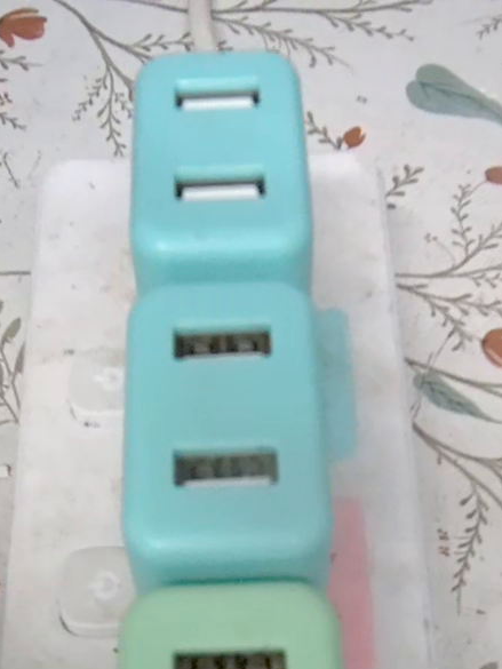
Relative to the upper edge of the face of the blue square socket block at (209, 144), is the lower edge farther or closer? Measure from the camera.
closer
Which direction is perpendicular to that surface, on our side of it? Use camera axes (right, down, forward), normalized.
x=-0.01, y=-0.70, z=-0.72
